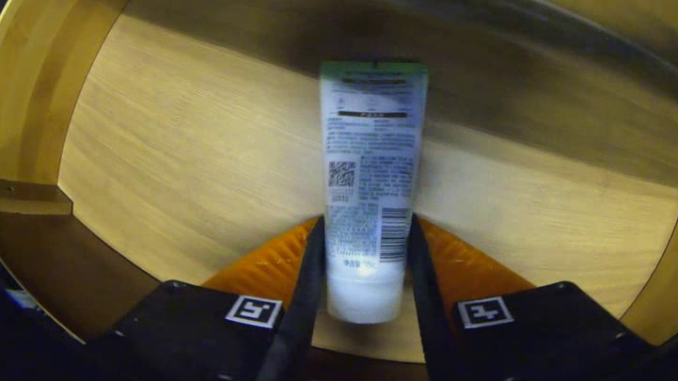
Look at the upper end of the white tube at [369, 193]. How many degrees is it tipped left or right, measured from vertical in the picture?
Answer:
1 degree right
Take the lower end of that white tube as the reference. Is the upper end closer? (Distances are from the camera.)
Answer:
yes
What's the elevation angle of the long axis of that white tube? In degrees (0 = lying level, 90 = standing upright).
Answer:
17 degrees
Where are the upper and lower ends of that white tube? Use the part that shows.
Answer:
[373, 61] and [366, 323]
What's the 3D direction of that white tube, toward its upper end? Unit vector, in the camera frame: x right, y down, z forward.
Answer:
(0.00, -0.92, -0.39)
